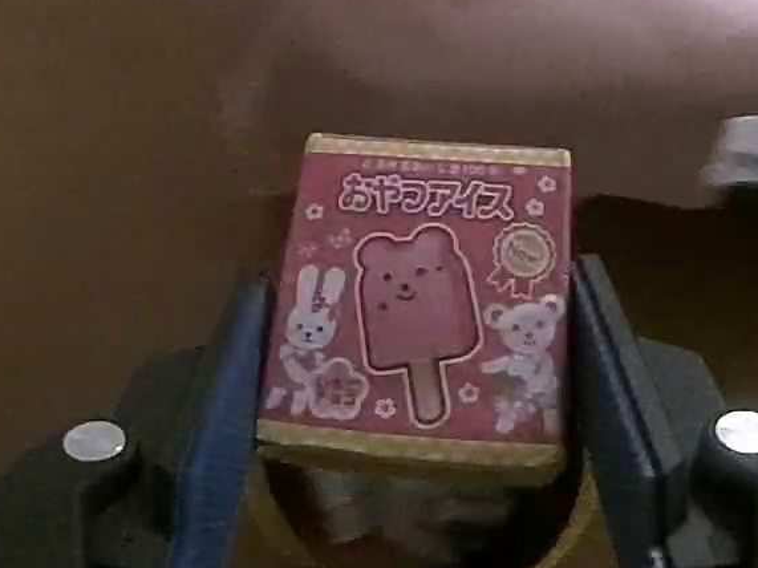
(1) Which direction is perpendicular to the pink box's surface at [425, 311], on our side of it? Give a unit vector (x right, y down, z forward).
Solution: x=-0.08, y=-0.34, z=-0.94
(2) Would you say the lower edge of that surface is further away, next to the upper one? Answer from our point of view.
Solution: nope
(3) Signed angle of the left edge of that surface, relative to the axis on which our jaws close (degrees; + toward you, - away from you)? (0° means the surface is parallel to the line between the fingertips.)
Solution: -3
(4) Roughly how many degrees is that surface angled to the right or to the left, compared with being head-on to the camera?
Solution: 2 deg left
